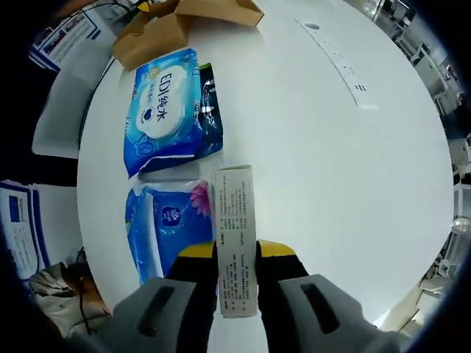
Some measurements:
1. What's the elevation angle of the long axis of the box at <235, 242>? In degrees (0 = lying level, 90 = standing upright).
8°
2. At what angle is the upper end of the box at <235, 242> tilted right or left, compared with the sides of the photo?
3° left
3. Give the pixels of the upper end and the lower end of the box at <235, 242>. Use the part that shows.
<232, 166> and <239, 317>
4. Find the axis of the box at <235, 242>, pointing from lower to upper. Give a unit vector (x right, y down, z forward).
(-0.04, -0.96, 0.27)
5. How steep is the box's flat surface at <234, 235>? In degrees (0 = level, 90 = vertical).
8°
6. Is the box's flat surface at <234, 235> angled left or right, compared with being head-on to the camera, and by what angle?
4° left
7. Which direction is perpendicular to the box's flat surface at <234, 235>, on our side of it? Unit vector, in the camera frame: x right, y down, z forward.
(-0.07, -0.27, -0.96)
